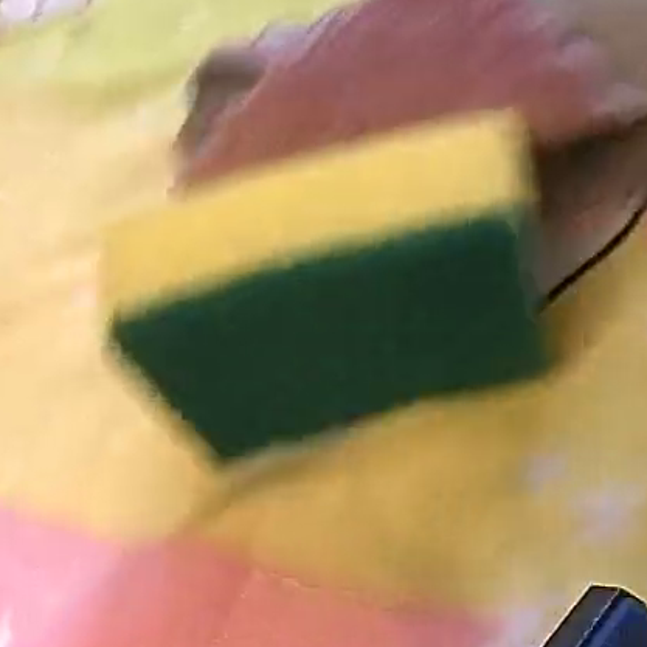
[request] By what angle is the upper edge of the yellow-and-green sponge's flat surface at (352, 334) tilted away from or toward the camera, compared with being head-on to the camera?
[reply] 56 degrees toward
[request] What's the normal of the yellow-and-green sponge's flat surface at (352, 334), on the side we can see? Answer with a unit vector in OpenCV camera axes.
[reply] x=0.10, y=0.82, z=-0.56
